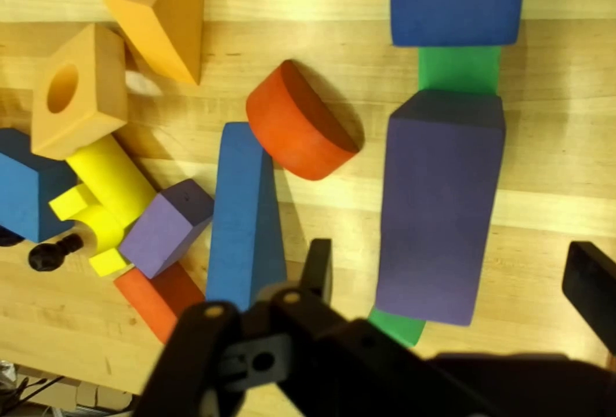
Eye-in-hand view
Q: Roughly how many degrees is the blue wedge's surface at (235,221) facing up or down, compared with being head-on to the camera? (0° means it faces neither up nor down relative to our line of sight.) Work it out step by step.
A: Normal (right, down, forward): (-0.38, -0.06, -0.92)
Result: Up by 2°.
